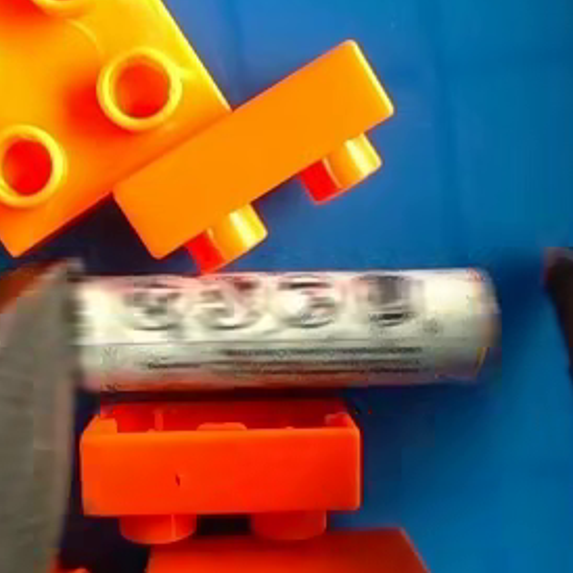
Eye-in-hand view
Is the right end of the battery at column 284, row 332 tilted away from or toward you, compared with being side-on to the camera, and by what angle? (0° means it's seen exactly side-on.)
4° away

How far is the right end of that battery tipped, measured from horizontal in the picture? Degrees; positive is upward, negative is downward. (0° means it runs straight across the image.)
1

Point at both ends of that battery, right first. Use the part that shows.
column 499, row 328 and column 76, row 335

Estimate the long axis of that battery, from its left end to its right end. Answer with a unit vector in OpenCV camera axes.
[1.00, -0.02, 0.06]

